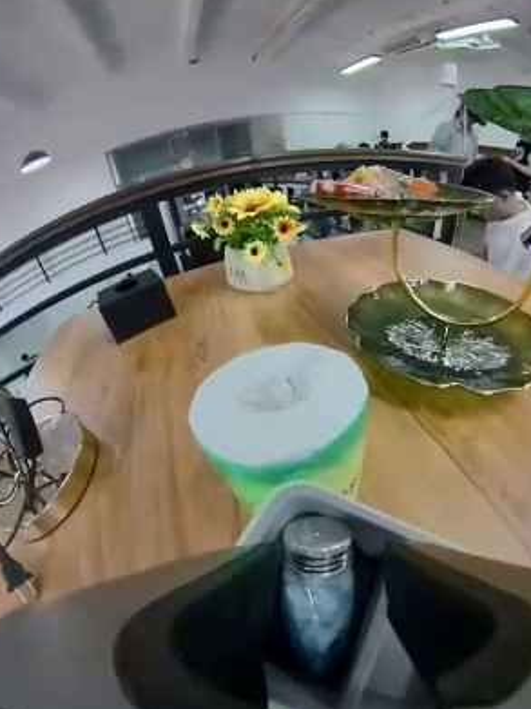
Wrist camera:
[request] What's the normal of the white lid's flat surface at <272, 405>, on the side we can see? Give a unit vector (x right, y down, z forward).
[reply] (-0.19, -0.79, -0.59)
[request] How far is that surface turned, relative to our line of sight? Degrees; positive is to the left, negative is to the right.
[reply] 15
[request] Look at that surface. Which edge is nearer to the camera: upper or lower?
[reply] Lower
